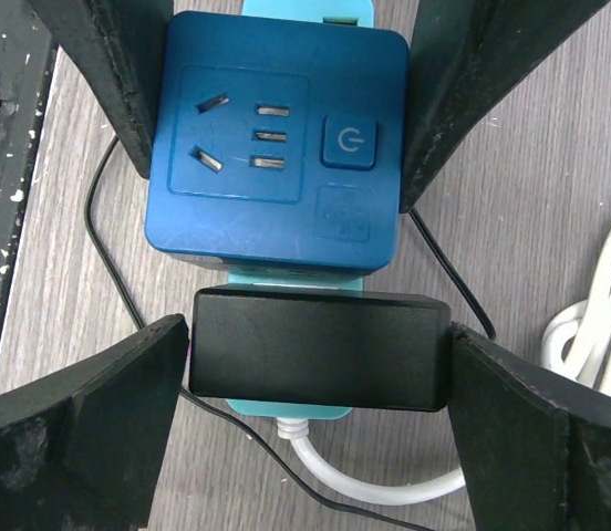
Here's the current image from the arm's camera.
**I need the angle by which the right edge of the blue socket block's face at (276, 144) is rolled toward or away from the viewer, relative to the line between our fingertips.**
away from the viewer by 2°

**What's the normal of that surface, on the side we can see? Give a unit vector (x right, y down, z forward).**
[0.01, -0.07, -1.00]

